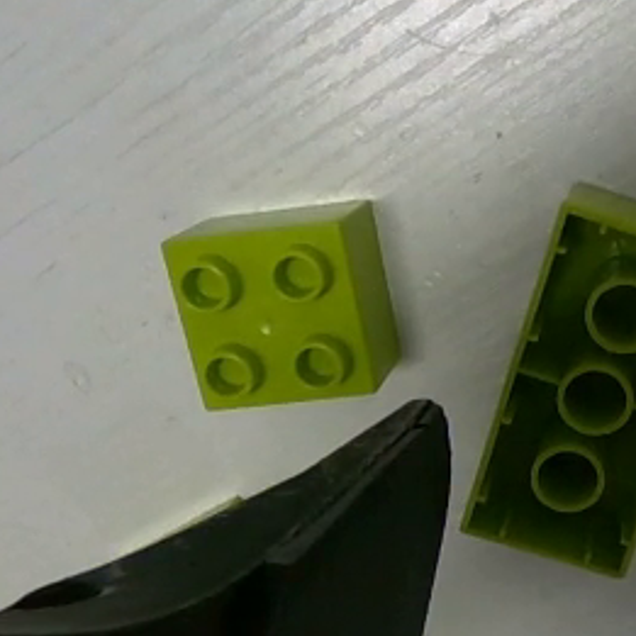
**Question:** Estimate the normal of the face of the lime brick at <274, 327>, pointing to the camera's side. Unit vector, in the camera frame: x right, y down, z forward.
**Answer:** [-0.28, 0.32, -0.90]

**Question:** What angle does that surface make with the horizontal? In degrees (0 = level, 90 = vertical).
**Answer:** 3 deg

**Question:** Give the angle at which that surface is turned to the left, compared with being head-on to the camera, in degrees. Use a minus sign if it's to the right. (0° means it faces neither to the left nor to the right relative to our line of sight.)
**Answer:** 19

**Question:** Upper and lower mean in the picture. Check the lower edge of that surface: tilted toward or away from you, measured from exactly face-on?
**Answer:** away

